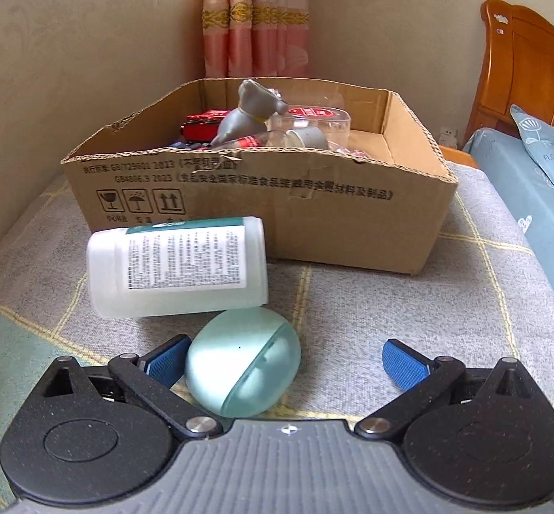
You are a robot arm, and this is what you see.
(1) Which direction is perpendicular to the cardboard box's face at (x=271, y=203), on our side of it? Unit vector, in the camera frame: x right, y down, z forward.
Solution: (-0.16, 0.70, -0.69)
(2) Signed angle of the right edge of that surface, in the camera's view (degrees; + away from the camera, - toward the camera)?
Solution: -12
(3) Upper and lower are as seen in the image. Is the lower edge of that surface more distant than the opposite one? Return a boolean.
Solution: True
